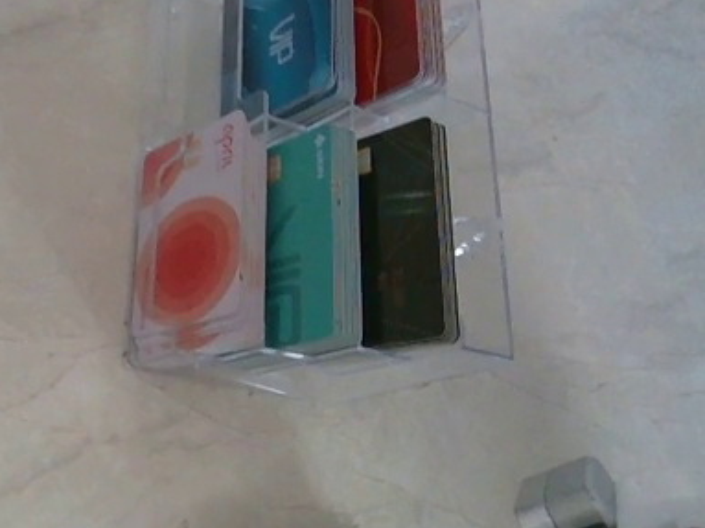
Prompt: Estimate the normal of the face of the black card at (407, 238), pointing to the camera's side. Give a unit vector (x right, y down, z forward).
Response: x=-0.42, y=-0.35, z=-0.84

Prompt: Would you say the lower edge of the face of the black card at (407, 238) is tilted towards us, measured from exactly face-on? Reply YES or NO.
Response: YES

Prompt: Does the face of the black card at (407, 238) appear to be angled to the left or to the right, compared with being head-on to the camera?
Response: Left.

